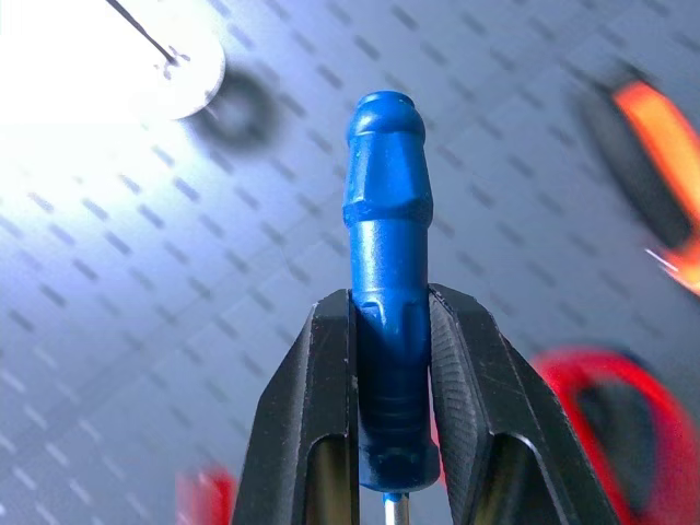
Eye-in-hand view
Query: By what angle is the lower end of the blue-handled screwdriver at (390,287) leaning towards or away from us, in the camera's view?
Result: 7° towards us
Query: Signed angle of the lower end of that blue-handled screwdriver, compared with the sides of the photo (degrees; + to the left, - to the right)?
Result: -2
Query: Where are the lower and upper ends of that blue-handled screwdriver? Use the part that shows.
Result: (396,492) and (383,91)
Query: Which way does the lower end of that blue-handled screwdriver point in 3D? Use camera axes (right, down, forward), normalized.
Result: x=0.02, y=0.99, z=-0.17
